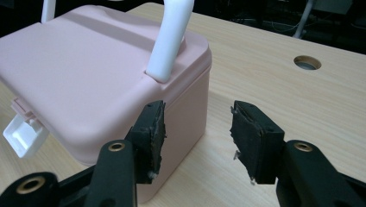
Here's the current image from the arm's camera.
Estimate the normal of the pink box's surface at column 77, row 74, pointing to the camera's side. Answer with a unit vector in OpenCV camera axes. x=-0.06, y=-0.61, z=-0.79
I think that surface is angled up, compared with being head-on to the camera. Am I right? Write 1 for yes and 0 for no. 1
